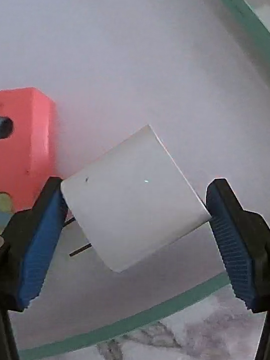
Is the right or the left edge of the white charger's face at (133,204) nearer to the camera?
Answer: right
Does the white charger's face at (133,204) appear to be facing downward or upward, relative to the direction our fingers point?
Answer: up
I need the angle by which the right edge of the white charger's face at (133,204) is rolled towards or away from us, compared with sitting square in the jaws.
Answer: 9 deg towards
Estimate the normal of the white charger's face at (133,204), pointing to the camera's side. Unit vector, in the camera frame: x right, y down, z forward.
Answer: (-0.15, 0.04, -0.99)
